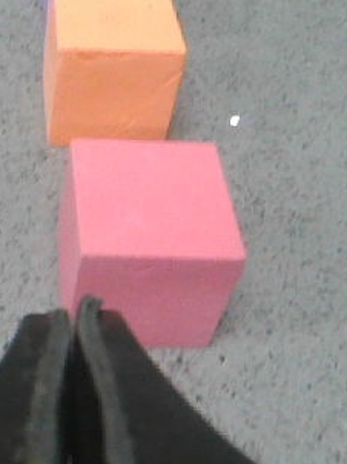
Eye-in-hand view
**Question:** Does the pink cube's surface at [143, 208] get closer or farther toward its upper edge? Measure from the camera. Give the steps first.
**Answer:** Normal (right, down, forward): x=0.18, y=-0.64, z=-0.75
Result: farther

